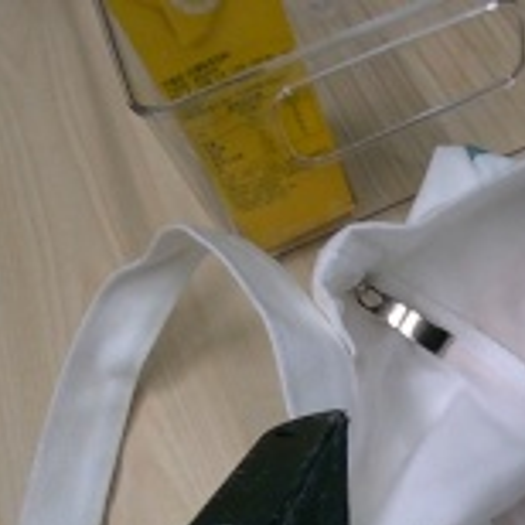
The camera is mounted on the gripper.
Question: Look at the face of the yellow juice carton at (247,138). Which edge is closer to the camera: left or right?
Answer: Left

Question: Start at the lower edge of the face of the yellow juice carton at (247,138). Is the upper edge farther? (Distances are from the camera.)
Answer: No

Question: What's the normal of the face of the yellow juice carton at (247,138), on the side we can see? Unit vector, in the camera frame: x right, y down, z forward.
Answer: [0.28, 0.68, -0.68]

